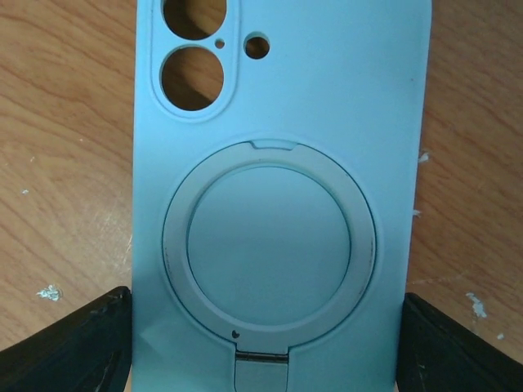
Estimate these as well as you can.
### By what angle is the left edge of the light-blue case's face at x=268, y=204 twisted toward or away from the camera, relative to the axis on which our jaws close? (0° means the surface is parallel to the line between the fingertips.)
1° away.

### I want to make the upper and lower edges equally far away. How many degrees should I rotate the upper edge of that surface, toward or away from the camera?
Turn it 6° away from the camera.

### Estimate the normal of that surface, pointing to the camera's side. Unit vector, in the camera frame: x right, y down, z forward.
(-0.03, 0.08, -1.00)

